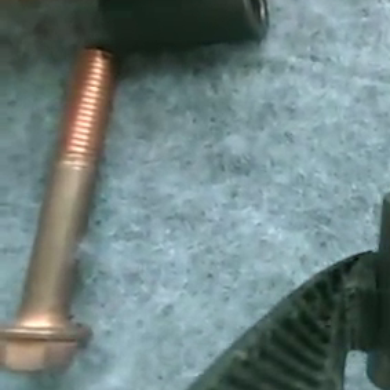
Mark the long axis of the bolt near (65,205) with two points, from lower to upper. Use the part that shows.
(30,371) and (100,50)
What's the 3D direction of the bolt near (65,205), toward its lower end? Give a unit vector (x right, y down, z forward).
x=-0.14, y=0.98, z=-0.17
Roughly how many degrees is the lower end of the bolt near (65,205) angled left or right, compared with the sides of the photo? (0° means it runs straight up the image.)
Left by 12°
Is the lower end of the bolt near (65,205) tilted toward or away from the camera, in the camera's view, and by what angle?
Toward the camera by 8°
